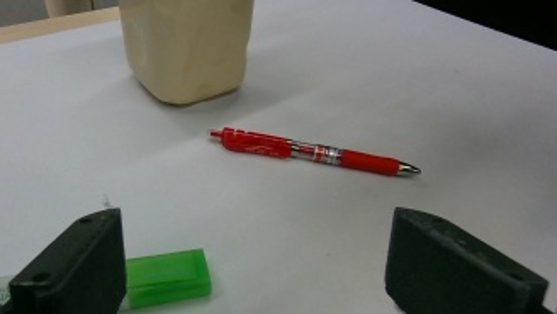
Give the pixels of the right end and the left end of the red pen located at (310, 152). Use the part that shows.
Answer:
(420, 171) and (210, 135)
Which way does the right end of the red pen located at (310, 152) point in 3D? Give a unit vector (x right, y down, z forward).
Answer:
x=0.98, y=0.18, z=0.02
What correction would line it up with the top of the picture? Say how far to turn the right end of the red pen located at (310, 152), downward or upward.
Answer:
Turn it up by 10°.
